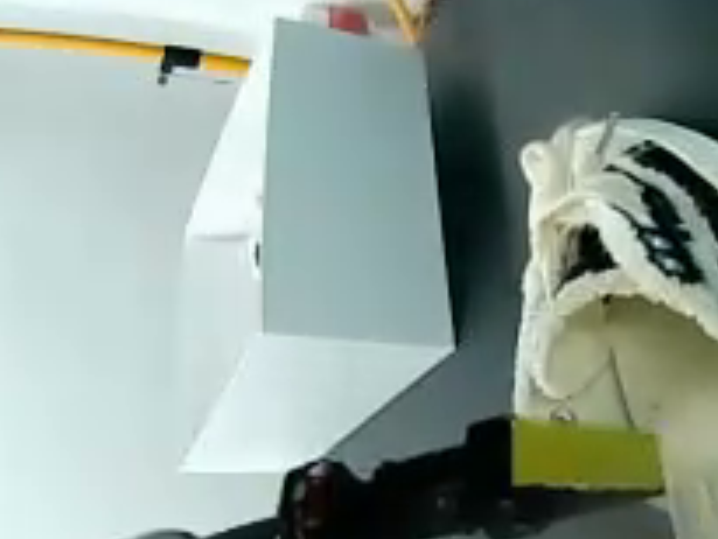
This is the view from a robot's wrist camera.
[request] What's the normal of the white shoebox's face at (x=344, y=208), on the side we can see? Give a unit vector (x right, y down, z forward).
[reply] x=0.40, y=-0.46, z=-0.80
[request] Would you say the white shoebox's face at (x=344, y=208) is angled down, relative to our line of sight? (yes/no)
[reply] No.
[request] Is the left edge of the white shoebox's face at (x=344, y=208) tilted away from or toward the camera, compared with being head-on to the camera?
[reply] Toward the camera.
